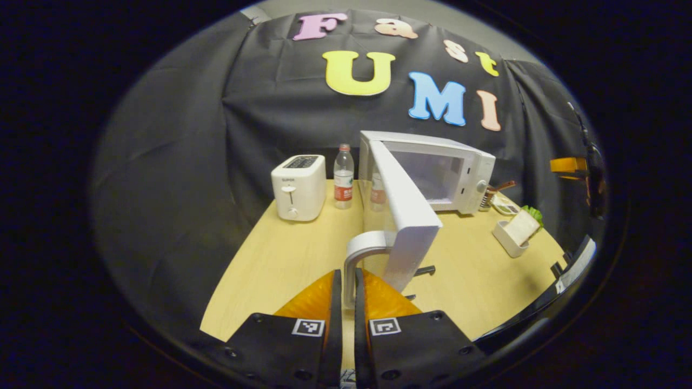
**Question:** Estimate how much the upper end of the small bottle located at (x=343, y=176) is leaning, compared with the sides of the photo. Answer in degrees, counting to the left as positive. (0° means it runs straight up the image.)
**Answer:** -1

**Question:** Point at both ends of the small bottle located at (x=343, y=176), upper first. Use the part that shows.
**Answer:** (x=344, y=143) and (x=343, y=208)

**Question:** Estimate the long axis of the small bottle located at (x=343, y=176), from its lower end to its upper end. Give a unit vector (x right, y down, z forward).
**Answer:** (0.01, -0.97, -0.25)

